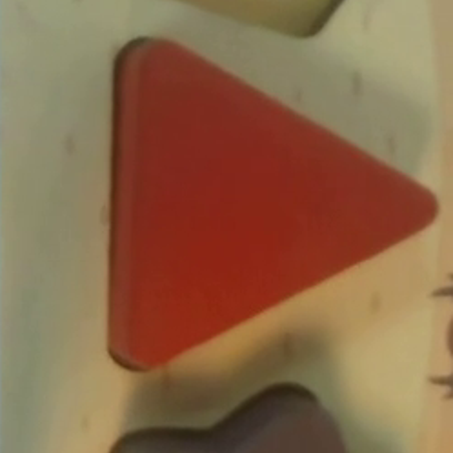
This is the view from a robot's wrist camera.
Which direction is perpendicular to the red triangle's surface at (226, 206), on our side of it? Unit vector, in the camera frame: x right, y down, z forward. (0.33, 0.05, -0.94)
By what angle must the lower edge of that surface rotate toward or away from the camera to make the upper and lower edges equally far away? turn it 2 degrees toward the camera
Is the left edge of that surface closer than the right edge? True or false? true
